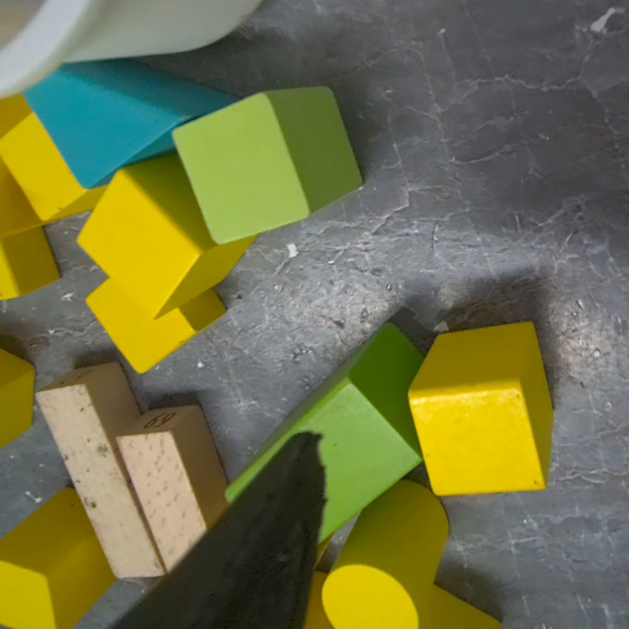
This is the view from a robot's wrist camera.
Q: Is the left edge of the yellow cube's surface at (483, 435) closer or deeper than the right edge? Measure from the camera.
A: Deeper
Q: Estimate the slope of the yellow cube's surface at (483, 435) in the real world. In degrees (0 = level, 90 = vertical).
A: 1°
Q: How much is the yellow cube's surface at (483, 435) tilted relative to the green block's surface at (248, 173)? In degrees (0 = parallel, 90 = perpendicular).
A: 1°
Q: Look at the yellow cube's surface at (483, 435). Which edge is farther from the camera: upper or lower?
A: Lower
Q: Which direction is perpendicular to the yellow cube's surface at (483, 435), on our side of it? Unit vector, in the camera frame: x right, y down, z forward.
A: (-0.47, 0.42, -0.78)
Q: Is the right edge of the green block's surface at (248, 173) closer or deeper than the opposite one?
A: Closer
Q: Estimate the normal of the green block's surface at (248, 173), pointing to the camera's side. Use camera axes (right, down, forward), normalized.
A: (-0.48, 0.43, -0.77)
